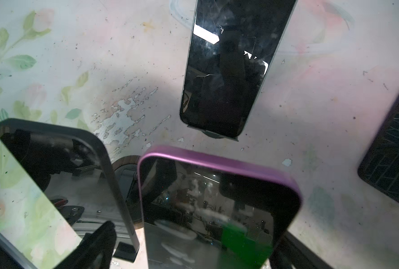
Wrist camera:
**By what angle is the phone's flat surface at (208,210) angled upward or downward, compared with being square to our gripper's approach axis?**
down by 1°

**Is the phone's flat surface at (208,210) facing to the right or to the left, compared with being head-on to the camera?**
left

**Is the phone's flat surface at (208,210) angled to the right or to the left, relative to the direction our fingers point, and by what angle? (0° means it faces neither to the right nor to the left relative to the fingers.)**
left by 15°

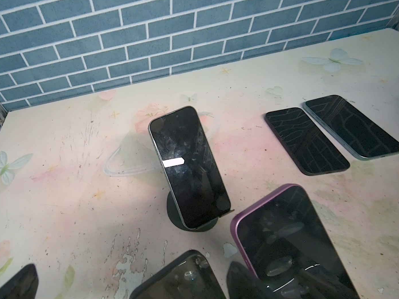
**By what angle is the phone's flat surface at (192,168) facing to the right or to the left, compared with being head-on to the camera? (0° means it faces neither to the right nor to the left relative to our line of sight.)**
right by 23°

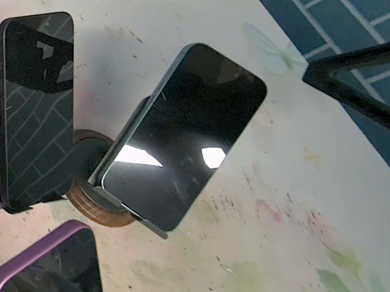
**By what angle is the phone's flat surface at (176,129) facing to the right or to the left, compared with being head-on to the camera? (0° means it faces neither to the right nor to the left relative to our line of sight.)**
right by 31°

